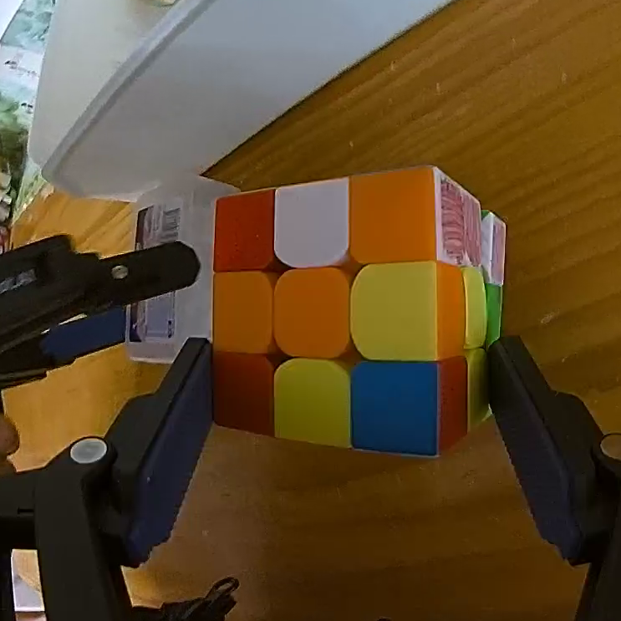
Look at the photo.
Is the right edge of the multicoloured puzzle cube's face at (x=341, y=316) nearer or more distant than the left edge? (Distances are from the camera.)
nearer
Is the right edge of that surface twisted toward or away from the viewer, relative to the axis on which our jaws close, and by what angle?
toward the viewer by 25°
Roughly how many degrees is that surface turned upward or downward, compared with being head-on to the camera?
downward by 2°
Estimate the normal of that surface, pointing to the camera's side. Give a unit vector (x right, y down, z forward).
[-0.49, 0.01, -0.87]
